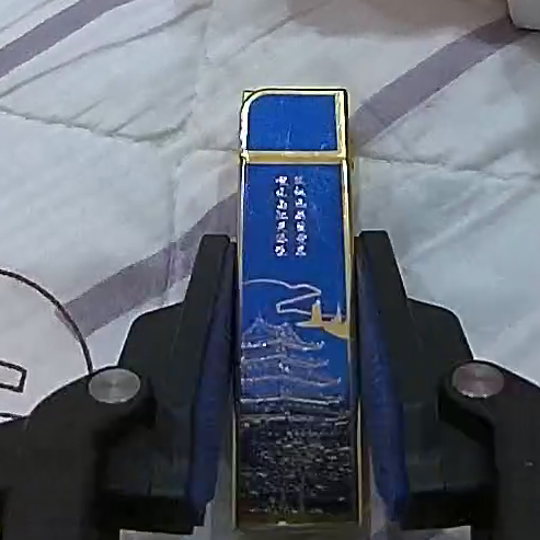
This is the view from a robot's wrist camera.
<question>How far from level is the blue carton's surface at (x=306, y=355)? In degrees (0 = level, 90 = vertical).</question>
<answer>3 degrees</answer>
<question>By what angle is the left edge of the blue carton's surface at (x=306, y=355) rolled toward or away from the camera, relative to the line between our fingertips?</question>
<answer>1 degree away</answer>
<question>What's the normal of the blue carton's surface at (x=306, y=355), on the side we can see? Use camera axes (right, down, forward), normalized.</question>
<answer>x=-0.02, y=-0.21, z=-0.98</answer>
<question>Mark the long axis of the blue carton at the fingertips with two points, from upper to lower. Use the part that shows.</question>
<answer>(x=286, y=90) and (x=304, y=528)</answer>
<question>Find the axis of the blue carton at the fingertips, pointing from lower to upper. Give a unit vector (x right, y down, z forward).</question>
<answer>x=-0.03, y=-0.98, z=0.22</answer>
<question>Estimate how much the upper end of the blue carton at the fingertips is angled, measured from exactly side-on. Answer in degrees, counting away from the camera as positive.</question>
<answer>10</answer>
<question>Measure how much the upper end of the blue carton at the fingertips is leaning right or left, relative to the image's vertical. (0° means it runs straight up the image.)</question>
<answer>2 degrees left</answer>
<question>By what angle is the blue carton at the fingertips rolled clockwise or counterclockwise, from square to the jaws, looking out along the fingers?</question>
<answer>3 degrees counterclockwise</answer>
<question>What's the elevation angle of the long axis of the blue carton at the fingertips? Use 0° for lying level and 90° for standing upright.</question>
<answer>2 degrees</answer>
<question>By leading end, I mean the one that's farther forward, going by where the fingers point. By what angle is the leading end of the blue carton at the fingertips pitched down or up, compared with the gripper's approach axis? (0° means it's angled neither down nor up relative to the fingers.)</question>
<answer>46 degrees up</answer>
